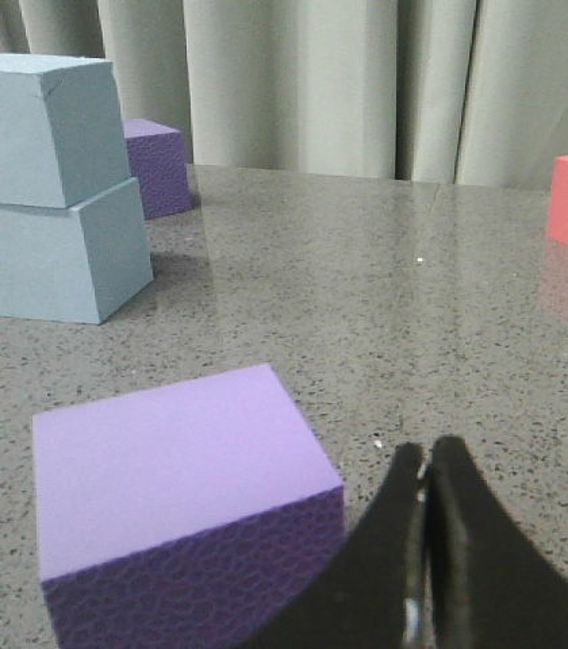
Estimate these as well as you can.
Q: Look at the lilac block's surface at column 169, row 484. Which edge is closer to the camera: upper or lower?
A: the lower edge
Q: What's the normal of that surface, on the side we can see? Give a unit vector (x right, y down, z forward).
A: [-0.05, -0.89, -0.46]
